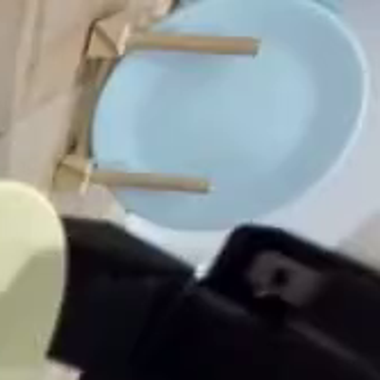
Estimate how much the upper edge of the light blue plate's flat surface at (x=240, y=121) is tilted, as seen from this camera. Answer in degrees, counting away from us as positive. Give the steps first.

Normal (right, down, forward): x=0.05, y=0.21, z=-0.98
Result: -9

